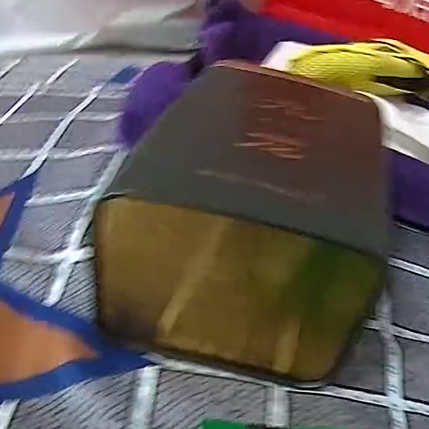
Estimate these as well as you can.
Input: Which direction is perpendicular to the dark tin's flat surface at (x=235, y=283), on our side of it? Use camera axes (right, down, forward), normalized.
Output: x=-0.22, y=0.57, z=-0.79
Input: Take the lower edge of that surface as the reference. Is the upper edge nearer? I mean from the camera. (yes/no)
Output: Yes
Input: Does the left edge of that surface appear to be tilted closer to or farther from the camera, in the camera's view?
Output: Farther from the camera
